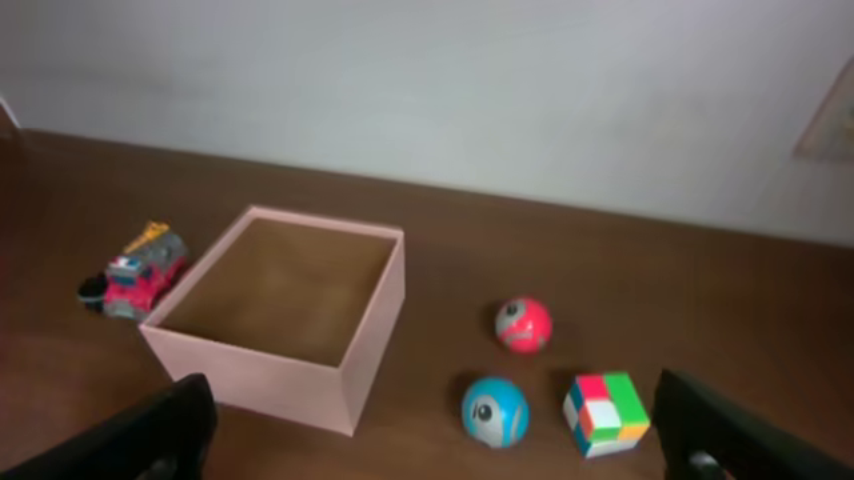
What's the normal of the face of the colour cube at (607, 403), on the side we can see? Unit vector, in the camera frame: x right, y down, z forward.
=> (0.01, -0.79, -0.61)
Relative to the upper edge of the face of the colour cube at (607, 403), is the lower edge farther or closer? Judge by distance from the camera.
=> Closer
